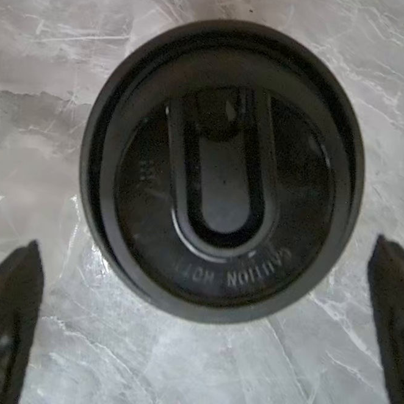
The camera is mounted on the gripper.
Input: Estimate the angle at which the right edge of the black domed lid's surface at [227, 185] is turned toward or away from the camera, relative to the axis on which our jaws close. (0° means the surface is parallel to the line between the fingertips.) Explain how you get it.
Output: Normal (right, down, forward): x=0.00, y=0.41, z=-0.91
Line between the fingertips: x=1.00, y=0.01, z=0.01
Result: 1° toward
